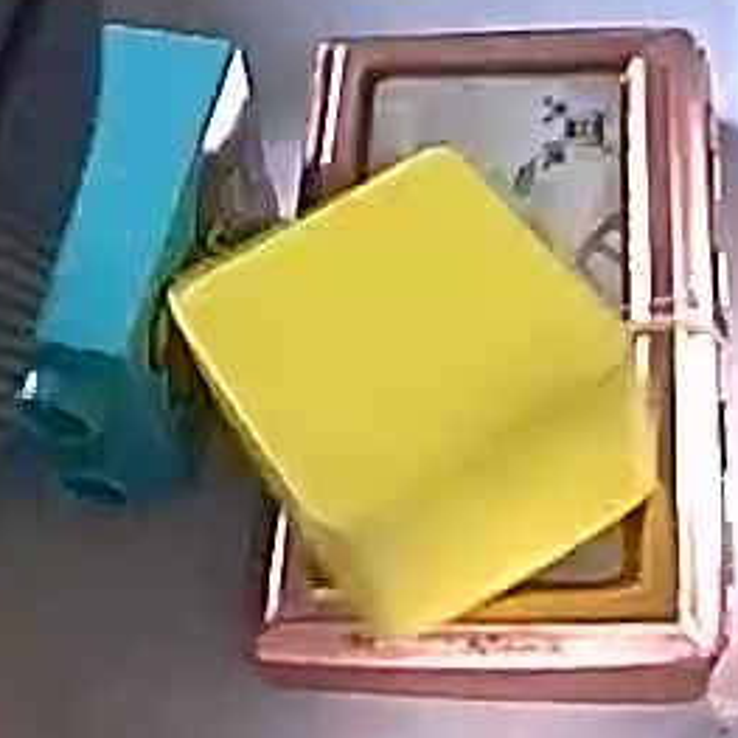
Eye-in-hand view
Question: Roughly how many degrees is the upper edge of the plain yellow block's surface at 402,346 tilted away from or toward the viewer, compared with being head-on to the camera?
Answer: Away from the viewer by 24°.

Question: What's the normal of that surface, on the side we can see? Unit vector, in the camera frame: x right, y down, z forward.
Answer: (-0.15, -0.39, -0.91)

